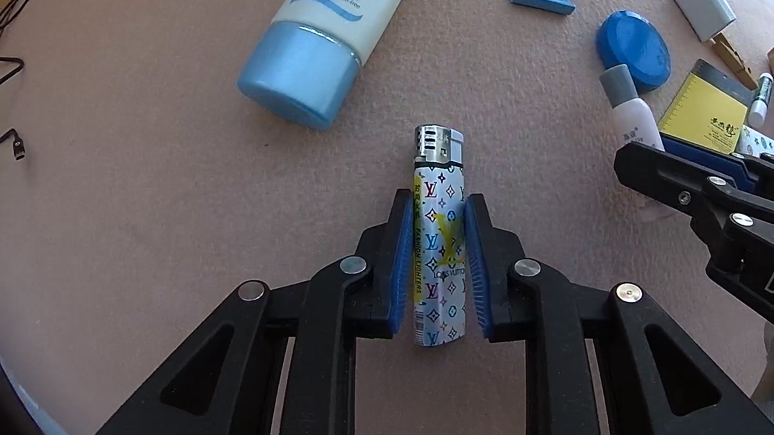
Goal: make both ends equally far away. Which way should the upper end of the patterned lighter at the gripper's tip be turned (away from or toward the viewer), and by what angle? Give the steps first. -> Ends: upper (437, 125); lower (441, 345)
Axis, lower to upper (right, down, forward): (0.00, -1.00, -0.03)
Result: Turn it 6° away from the viewer
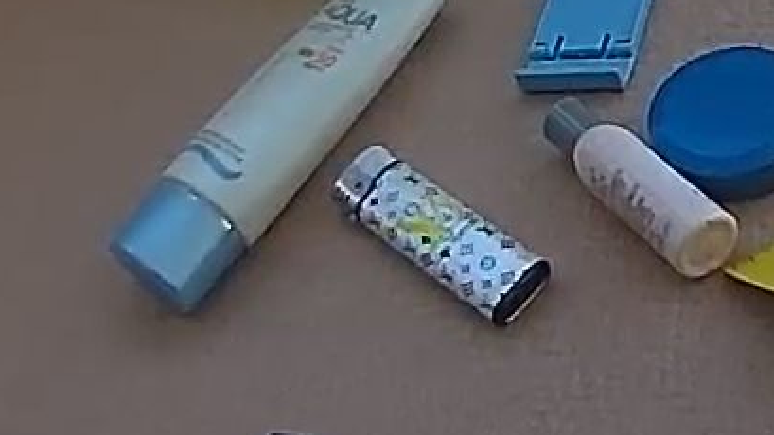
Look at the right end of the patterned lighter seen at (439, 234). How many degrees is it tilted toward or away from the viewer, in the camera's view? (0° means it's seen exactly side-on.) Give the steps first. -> Ends: right (534, 301); left (345, 165)
Axis, left to right (right, down, forward): (0.58, 0.42, -0.70)
Result: 42° toward
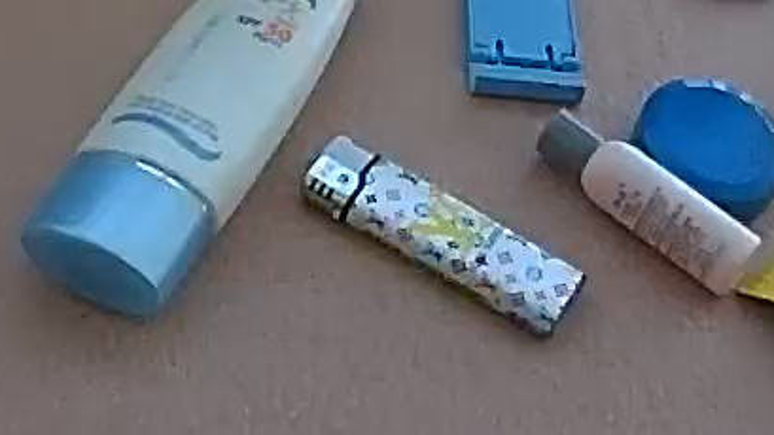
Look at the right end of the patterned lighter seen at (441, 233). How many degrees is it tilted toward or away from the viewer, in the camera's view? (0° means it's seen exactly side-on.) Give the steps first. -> Ends: right (570, 305); left (312, 160)
Axis, left to right (right, down, forward): (0.85, 0.48, -0.22)
Result: 10° toward
